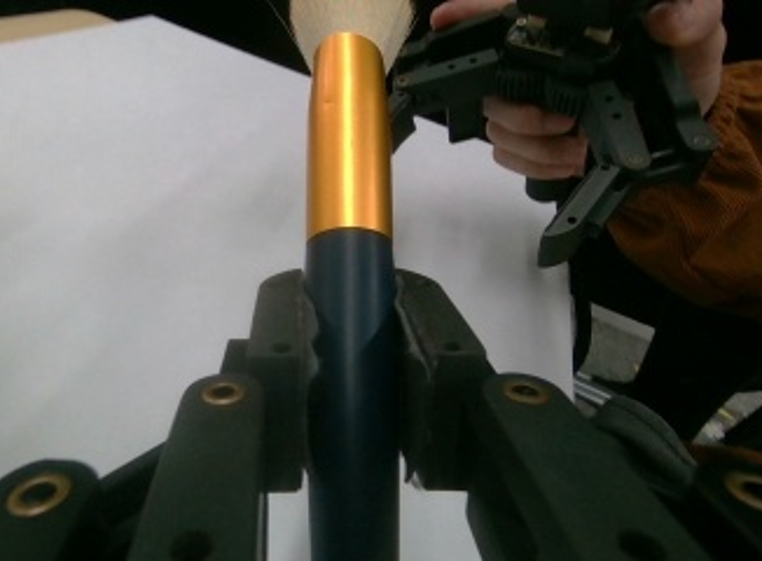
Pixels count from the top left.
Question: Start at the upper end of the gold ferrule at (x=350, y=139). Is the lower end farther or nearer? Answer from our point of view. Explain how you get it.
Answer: Ends: lower (x=350, y=236); upper (x=350, y=32)
Axis, upper to lower (right, down, forward): x=0.02, y=0.94, z=-0.34
Result: Nearer.

